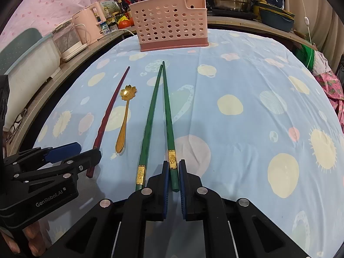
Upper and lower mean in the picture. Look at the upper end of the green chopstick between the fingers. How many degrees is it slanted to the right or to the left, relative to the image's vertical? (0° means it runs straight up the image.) 6 degrees to the left
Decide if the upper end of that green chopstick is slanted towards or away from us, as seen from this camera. away from us
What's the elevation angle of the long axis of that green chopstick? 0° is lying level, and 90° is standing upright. 1 degree
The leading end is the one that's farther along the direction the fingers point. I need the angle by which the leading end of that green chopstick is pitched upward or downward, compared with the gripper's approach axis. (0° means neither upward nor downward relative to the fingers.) 39 degrees upward
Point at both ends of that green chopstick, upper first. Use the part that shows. (163, 61) and (176, 191)
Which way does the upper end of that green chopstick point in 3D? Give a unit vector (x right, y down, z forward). [-0.09, -0.79, 0.61]
